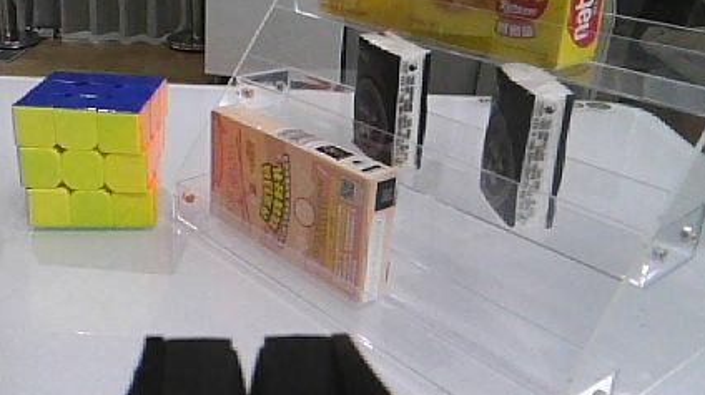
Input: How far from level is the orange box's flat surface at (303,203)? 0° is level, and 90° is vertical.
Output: 89 degrees
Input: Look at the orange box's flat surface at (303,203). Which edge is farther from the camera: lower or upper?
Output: the lower edge
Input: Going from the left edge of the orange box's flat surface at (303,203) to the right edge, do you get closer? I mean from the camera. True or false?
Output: true
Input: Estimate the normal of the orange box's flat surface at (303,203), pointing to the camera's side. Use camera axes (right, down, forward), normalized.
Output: (-0.70, 0.26, -0.66)
